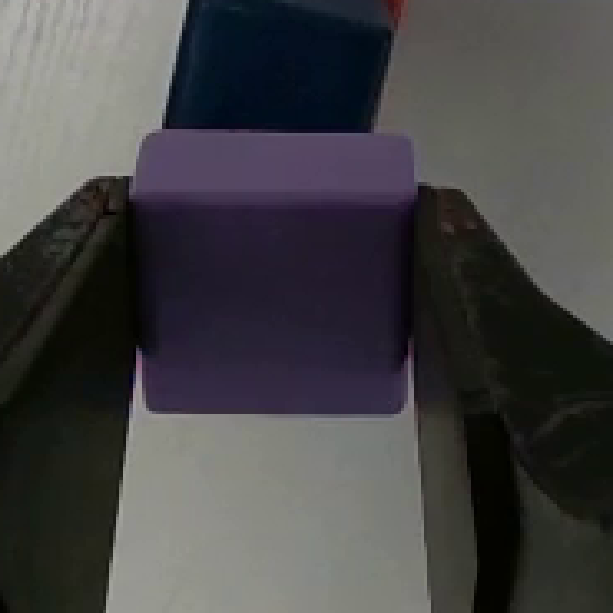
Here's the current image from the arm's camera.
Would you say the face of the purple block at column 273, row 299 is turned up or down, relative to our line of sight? down
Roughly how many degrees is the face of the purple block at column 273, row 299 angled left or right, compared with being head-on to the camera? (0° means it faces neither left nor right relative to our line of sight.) 2 degrees left
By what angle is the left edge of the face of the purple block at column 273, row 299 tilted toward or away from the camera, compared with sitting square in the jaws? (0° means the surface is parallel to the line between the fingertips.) 1 degree toward the camera
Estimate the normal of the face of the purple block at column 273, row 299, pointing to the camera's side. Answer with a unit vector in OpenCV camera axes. (-0.01, 0.58, -0.82)
